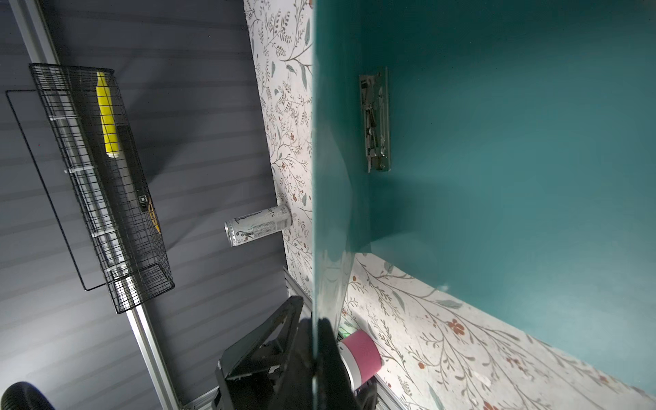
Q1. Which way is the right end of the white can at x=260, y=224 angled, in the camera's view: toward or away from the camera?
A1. away

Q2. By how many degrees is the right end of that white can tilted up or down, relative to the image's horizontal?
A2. up by 20 degrees

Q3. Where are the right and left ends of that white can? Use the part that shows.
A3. x=290, y=213 and x=227, y=236

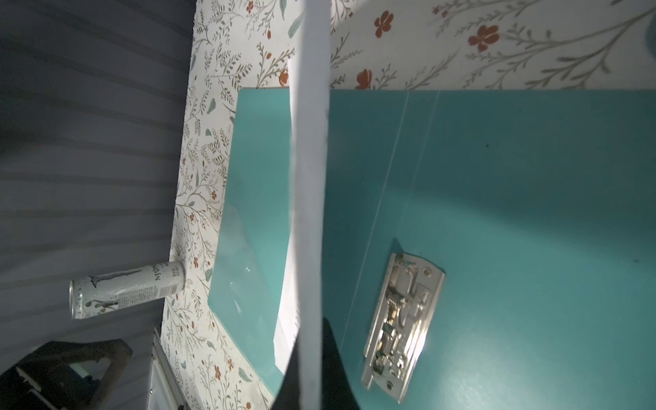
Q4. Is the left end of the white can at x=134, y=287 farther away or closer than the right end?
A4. closer

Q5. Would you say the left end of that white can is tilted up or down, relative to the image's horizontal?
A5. down

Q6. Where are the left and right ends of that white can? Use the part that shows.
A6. x=69, y=304 and x=184, y=274

